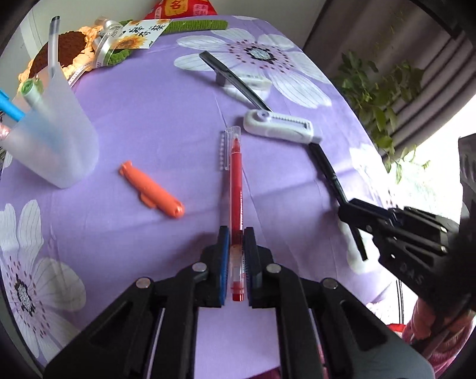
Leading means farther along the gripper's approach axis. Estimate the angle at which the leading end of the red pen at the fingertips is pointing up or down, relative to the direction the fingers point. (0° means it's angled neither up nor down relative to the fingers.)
54 deg up

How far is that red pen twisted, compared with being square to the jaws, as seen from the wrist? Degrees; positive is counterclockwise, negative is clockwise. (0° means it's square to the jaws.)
2

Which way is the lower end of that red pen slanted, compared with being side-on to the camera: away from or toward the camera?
Toward

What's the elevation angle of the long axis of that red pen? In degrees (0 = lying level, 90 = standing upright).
1 deg

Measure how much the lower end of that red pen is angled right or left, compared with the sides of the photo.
1 deg right

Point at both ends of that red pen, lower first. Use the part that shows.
(238,301) and (234,126)

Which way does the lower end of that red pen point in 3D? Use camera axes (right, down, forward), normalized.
(0.02, 0.94, -0.34)

